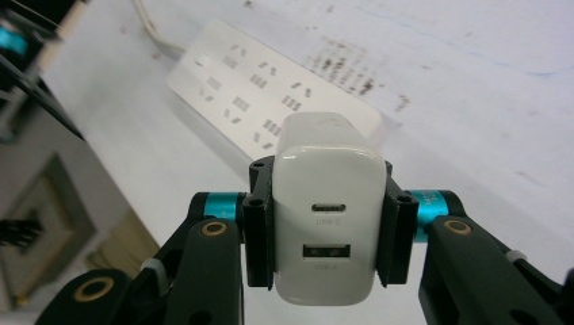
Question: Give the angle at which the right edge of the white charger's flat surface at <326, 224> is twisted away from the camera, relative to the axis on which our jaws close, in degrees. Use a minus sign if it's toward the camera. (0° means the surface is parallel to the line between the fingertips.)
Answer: -1

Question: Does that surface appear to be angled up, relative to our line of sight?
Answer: Nope

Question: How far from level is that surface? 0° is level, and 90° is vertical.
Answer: 39°

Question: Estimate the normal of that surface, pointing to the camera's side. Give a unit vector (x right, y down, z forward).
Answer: [-0.02, 0.29, -0.96]

